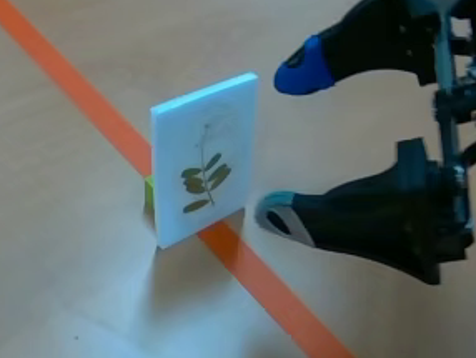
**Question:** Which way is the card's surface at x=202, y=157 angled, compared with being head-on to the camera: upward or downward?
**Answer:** Down

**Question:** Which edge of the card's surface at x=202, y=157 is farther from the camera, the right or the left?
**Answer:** Right

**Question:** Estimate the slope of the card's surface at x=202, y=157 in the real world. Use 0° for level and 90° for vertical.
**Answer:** 86 degrees

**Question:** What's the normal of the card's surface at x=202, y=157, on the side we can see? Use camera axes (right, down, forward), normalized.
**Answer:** x=0.57, y=0.61, z=-0.55

